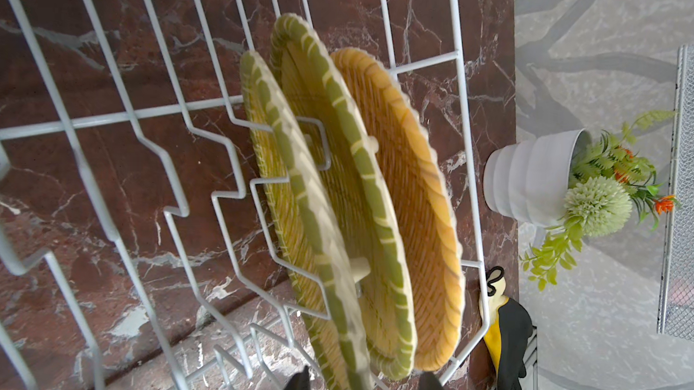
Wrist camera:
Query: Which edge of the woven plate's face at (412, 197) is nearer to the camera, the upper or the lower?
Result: Upper.
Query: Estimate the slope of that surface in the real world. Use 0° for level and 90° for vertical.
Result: 79 deg.
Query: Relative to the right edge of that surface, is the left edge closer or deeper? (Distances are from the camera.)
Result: Deeper.
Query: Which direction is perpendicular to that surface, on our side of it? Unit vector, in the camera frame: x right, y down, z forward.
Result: (-0.86, 0.22, -0.45)
